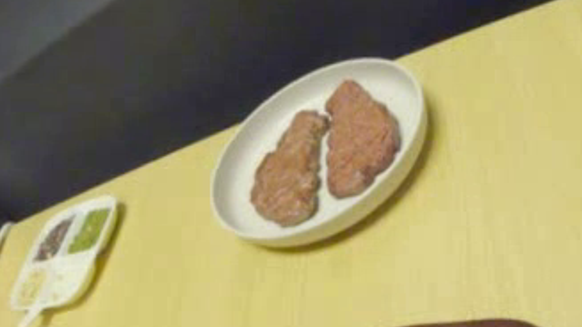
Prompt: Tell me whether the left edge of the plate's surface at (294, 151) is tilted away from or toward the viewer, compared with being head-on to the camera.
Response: Away

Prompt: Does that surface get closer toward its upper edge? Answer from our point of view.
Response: No

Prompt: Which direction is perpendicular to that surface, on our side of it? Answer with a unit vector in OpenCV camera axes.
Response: x=-0.58, y=-0.59, z=-0.56

